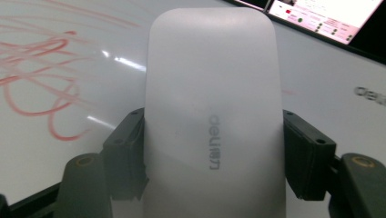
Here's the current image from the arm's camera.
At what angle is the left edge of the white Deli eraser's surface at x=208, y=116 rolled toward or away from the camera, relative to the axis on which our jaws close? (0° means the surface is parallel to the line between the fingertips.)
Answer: 2 degrees away from the camera
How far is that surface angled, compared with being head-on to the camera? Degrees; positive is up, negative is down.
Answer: 5
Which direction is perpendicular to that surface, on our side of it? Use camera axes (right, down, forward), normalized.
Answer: (-0.03, -0.12, -0.99)
